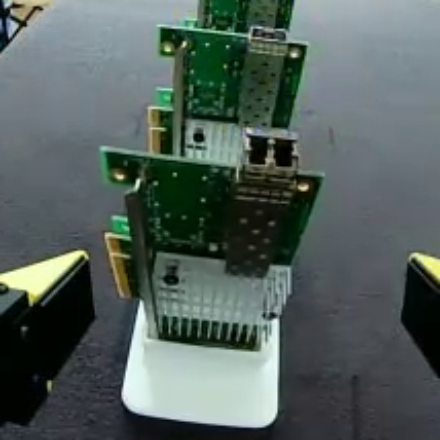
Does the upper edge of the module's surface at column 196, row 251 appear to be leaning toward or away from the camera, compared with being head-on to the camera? Toward.
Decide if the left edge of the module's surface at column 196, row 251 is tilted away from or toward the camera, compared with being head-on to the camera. Away.
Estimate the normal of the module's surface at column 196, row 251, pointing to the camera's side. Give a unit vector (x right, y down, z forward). [-0.12, 0.71, -0.70]
